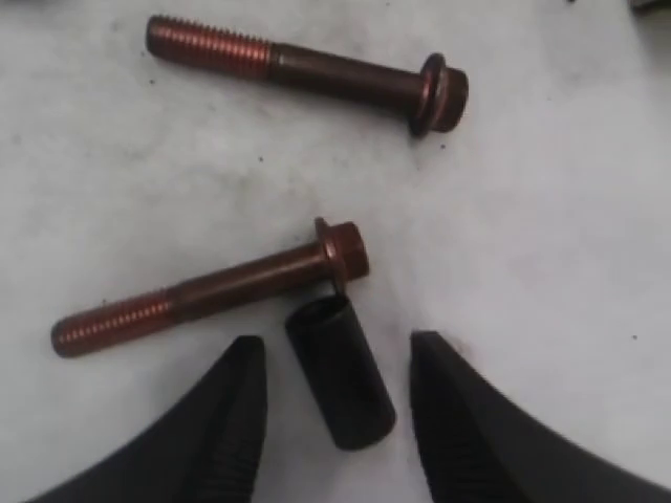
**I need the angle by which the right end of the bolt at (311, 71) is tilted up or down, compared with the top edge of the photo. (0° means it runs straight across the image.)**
Down by 13°

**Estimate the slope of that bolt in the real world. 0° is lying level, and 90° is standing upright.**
5°

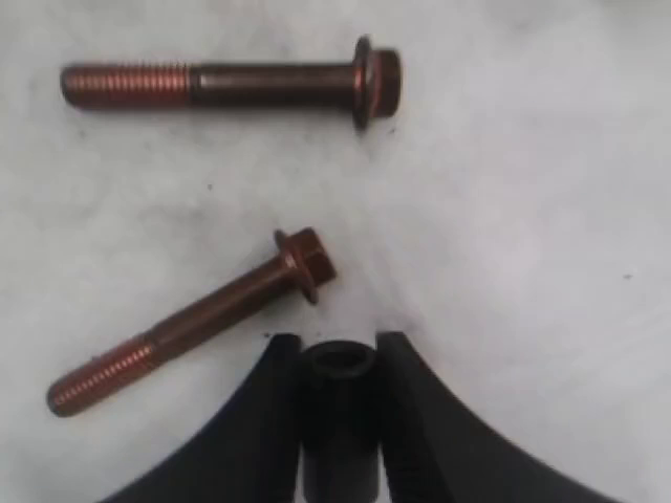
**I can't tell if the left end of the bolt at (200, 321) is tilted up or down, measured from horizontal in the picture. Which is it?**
Down

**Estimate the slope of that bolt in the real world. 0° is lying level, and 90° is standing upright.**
2°

